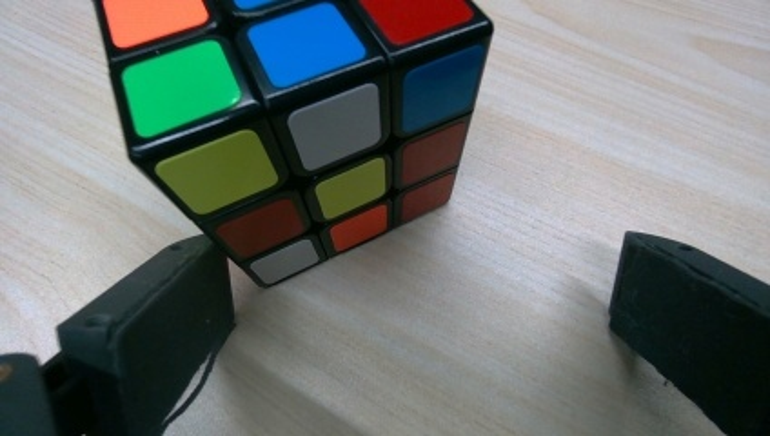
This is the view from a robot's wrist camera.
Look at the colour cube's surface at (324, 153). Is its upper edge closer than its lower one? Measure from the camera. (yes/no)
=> yes
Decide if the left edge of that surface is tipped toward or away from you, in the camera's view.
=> toward
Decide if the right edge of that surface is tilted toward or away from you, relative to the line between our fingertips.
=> away
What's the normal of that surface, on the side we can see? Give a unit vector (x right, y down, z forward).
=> (0.45, 0.78, -0.43)
